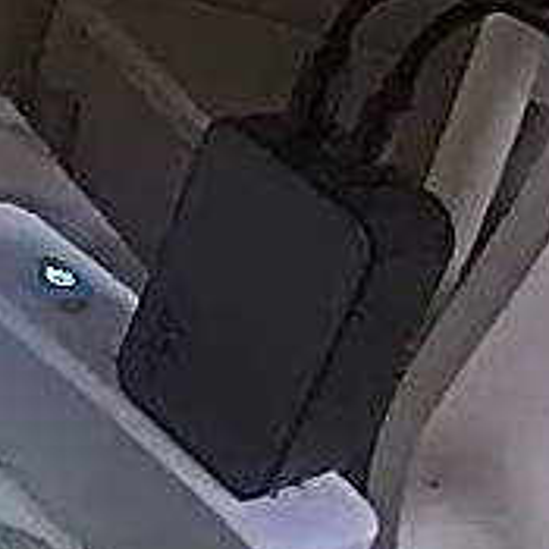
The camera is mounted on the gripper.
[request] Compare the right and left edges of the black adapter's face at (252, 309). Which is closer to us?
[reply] right
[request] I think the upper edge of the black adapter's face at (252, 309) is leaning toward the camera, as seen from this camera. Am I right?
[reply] yes
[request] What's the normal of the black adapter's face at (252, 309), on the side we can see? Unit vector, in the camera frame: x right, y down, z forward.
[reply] x=-0.49, y=0.17, z=-0.85
